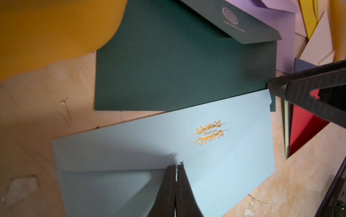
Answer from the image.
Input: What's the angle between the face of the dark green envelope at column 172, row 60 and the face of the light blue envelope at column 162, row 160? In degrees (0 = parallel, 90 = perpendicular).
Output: 1°
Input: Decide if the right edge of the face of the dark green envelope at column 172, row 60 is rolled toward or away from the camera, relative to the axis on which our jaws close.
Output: Away from the camera
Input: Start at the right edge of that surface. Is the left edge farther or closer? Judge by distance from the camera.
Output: Closer
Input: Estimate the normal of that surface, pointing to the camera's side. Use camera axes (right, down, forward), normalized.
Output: (0.45, 0.06, -0.89)
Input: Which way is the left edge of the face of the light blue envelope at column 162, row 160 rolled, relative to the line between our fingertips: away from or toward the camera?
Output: Toward the camera
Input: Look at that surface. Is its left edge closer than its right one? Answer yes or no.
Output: Yes
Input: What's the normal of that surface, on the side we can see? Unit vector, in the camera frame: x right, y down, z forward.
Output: (0.44, 0.05, -0.90)
